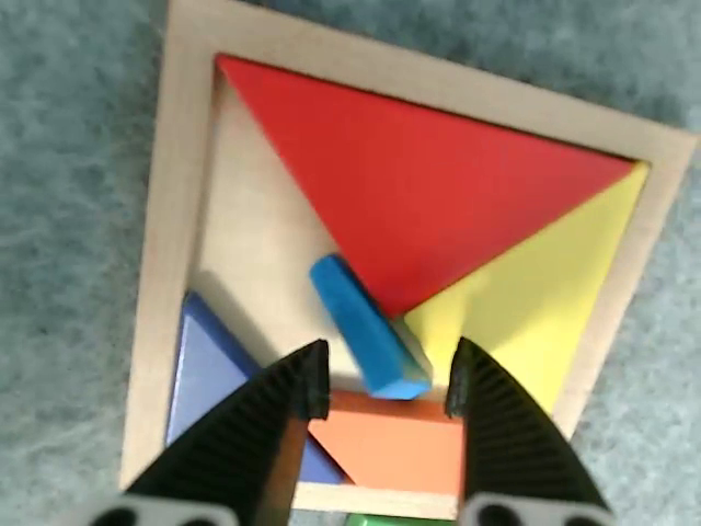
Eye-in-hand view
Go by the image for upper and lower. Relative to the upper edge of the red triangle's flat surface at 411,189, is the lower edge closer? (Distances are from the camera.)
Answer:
no
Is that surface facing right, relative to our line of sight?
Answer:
yes
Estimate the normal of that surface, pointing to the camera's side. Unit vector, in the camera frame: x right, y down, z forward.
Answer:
(0.11, 0.32, -0.94)
